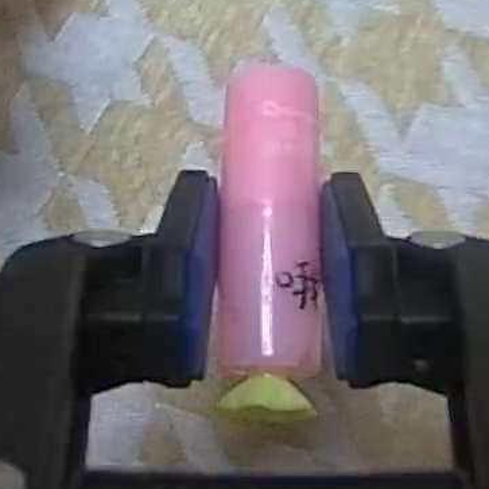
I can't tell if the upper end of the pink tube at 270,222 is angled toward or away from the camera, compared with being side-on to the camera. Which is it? Away.
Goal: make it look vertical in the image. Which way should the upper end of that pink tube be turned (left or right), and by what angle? Turn it left by 1°.
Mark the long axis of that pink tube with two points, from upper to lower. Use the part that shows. 274,62 and 266,381
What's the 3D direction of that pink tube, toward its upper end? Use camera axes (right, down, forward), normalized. (0.04, -0.83, 0.56)
